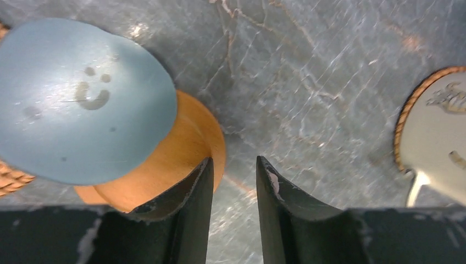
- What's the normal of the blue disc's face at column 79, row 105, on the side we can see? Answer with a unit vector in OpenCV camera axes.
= [0.30, 0.25, -0.92]
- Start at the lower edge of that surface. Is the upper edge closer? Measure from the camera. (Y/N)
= Y
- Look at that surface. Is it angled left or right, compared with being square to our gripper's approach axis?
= right
